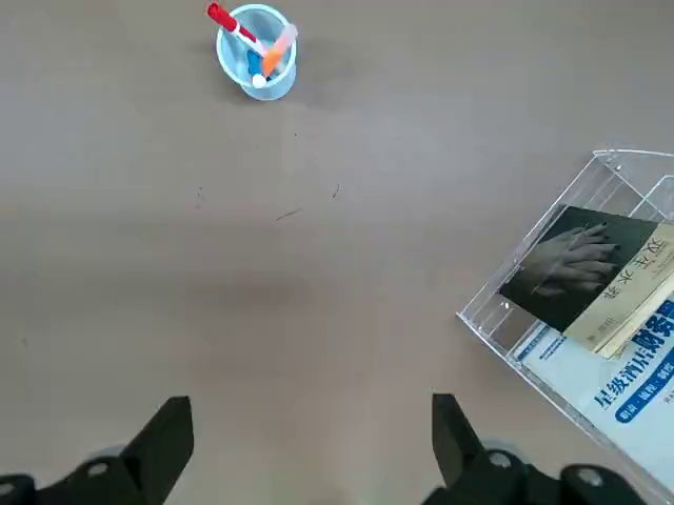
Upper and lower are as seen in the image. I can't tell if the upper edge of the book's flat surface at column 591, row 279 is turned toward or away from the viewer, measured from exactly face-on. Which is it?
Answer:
away
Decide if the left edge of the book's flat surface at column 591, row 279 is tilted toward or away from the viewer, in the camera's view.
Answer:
away
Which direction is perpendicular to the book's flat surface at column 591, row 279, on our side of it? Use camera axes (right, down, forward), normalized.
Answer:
[-0.79, -0.56, -0.25]
